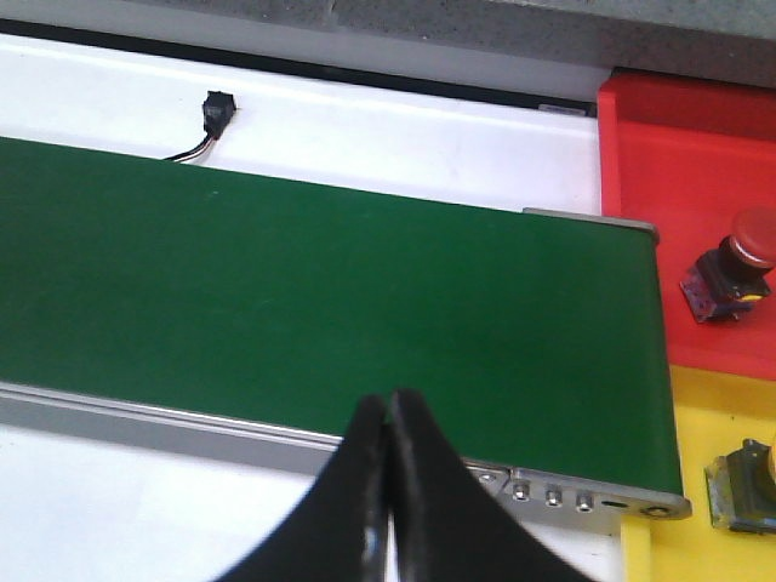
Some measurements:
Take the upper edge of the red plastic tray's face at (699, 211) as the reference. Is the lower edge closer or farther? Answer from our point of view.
Closer.
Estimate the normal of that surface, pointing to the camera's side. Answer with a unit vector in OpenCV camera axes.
(0.05, -0.53, -0.85)
